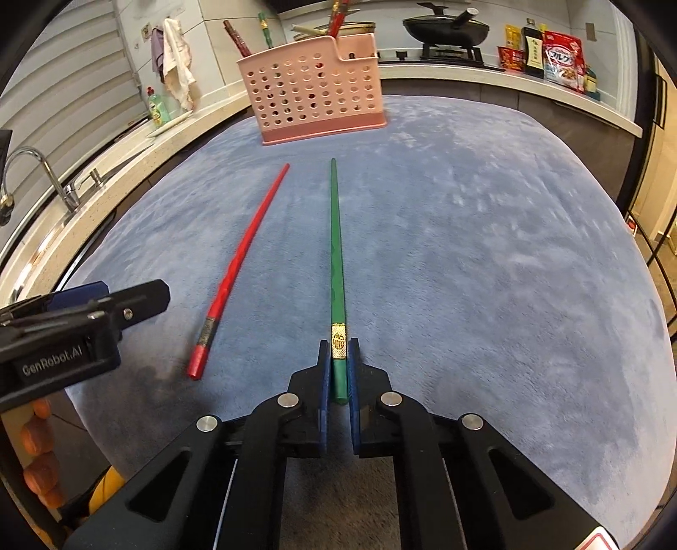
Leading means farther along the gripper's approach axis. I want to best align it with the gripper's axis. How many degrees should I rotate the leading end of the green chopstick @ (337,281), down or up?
Turn it down by 35 degrees
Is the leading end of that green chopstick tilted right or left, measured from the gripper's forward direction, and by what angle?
Left by 2 degrees
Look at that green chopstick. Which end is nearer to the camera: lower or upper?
The lower end
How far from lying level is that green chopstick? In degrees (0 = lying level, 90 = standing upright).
1 degree
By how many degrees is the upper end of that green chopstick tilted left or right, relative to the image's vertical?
Left by 2 degrees
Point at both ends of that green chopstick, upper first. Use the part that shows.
(333,158) and (341,404)
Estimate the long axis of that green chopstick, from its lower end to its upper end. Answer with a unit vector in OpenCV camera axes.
x=-0.03, y=-0.75, z=0.67
